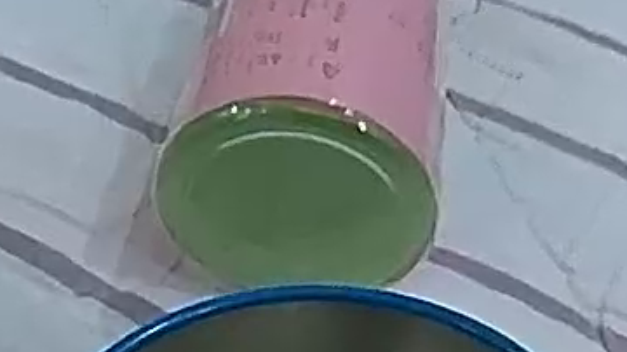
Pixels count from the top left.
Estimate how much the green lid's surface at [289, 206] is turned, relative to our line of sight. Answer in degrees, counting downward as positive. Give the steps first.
Normal (right, down, forward): x=-0.14, y=0.61, z=-0.78
Result: 40
